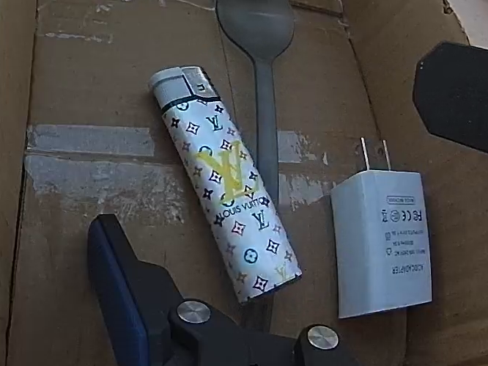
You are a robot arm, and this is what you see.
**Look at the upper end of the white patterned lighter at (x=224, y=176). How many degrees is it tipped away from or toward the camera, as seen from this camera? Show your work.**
Ends: upper (x=169, y=65); lower (x=271, y=291)
Axis, lower to upper (right, down, forward): [-0.44, -0.87, 0.22]
Result: 15 deg away from the camera

